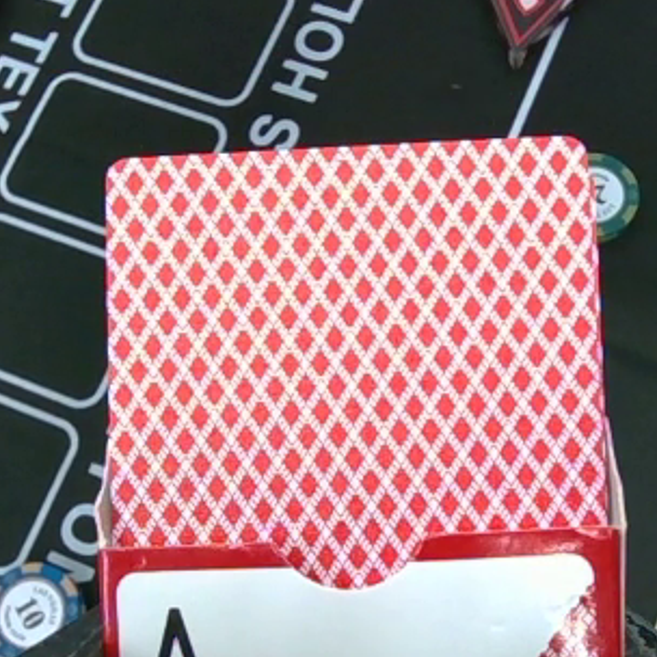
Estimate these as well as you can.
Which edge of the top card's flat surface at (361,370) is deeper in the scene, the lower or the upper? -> upper
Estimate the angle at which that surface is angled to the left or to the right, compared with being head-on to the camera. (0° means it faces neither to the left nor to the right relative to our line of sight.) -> 6 deg left
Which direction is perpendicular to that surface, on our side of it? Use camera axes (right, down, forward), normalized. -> x=-0.14, y=-0.25, z=-0.96
